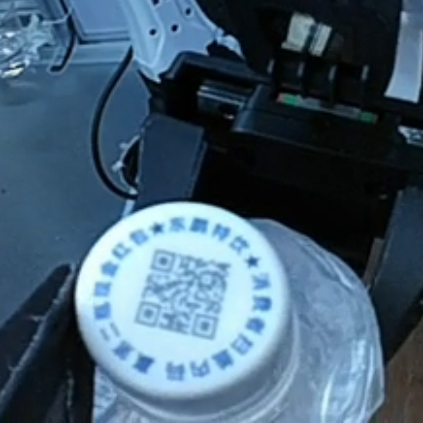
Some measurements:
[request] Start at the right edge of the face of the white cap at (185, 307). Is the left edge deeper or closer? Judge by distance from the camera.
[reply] deeper
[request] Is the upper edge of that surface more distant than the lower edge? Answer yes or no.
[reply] yes
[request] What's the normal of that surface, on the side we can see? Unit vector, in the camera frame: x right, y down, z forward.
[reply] [-0.14, -0.30, -0.95]
